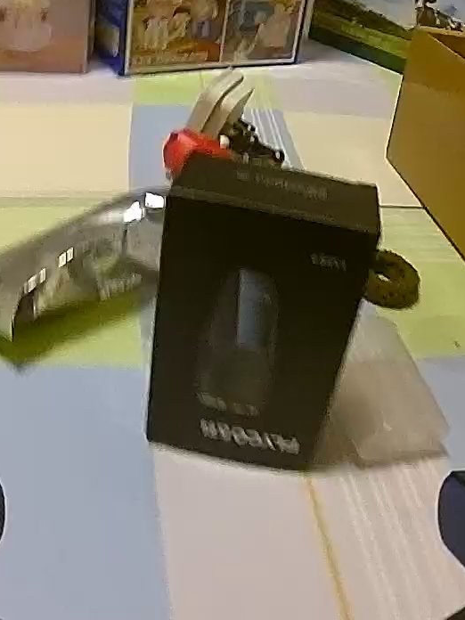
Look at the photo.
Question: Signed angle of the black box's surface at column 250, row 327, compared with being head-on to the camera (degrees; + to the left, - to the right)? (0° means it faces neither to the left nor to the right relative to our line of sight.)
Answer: 8

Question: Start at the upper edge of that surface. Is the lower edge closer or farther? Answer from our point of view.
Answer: farther

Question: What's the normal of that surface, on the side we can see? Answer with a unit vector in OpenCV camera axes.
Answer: [-0.14, 0.52, -0.84]

